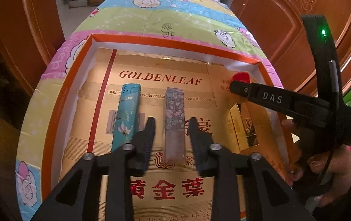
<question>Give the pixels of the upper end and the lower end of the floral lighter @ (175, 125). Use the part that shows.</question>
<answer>(175, 87) and (174, 163)</answer>
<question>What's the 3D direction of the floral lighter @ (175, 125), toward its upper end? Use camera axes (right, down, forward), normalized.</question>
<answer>[0.01, -0.90, 0.43]</answer>
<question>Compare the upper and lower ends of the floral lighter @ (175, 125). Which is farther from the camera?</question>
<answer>Upper</answer>
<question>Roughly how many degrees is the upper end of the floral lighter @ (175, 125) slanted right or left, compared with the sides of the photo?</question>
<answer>Right by 1°</answer>
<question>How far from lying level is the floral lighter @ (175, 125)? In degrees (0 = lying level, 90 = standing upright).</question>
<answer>1°</answer>
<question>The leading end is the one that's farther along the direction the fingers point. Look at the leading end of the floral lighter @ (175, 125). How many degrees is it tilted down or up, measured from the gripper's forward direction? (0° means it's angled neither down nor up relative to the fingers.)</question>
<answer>Up by 39°</answer>
